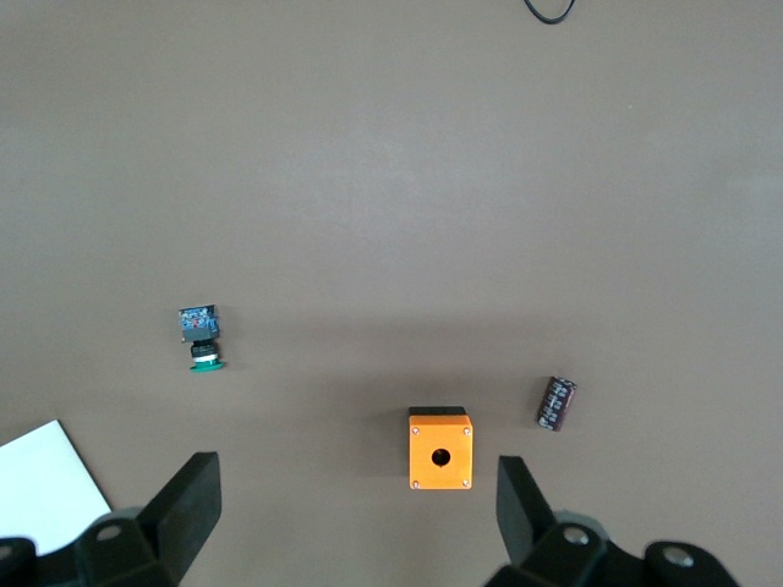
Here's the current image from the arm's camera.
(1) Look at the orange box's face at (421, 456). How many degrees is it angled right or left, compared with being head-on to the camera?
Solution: 4 deg right
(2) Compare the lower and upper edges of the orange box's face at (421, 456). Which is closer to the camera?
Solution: Upper
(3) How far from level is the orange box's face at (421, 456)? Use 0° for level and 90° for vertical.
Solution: 2 deg
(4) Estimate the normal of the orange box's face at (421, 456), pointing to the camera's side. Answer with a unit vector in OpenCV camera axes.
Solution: x=0.01, y=0.13, z=-0.99
